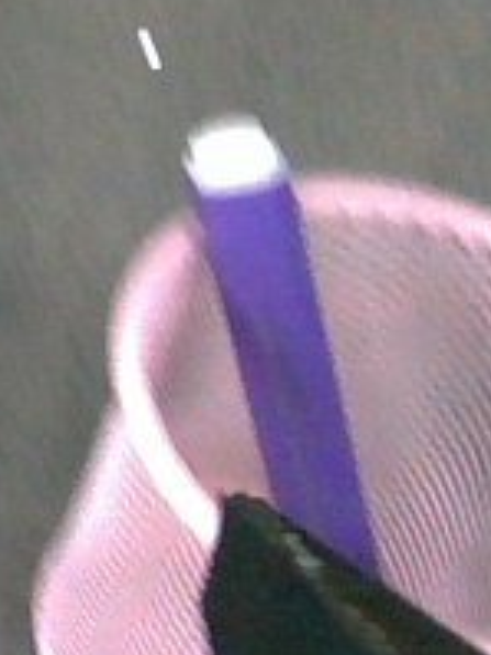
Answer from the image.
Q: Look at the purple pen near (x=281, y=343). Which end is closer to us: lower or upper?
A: Upper.
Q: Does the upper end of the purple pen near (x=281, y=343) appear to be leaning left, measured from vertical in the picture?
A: Yes.
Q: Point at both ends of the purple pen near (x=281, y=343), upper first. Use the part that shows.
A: (x=223, y=118) and (x=340, y=579)
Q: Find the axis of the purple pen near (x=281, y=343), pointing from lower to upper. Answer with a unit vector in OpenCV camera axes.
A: [-0.20, -0.83, -0.52]
